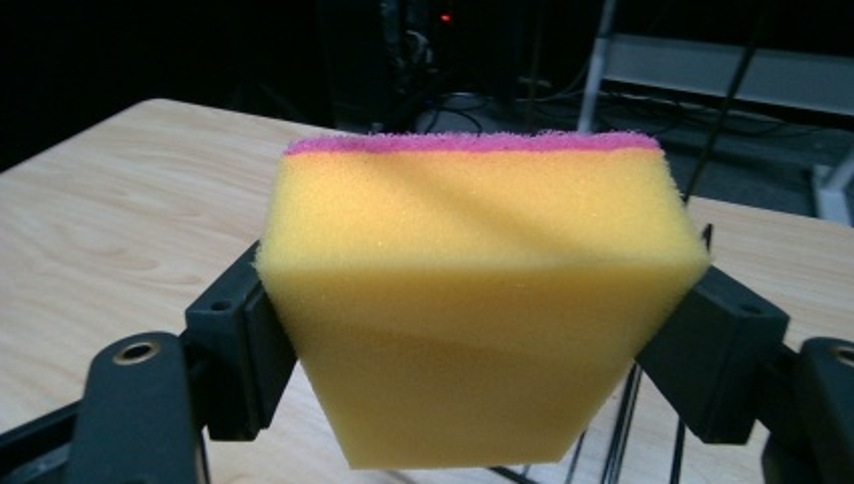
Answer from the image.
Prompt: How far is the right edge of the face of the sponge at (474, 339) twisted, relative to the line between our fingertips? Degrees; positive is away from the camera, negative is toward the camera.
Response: 2

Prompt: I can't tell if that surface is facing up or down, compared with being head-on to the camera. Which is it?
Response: Down.

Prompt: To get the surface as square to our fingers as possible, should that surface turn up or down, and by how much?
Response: Turn it up by 29°.

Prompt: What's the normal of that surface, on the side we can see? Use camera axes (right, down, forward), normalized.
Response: (0.03, 0.73, -0.68)

